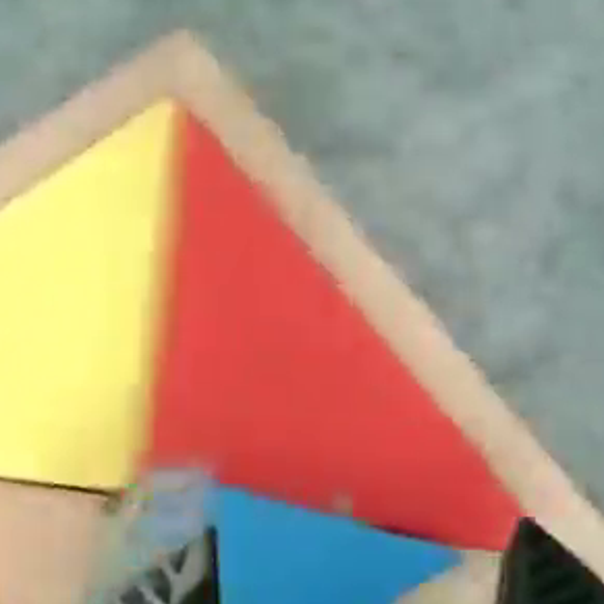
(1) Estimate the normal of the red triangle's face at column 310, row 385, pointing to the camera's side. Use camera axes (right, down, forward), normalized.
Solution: x=0.10, y=-0.32, z=-0.94
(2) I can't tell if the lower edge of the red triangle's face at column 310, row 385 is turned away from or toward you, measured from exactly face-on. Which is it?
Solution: Toward.
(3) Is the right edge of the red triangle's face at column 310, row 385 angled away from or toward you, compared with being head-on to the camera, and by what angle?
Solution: 7 degrees away.
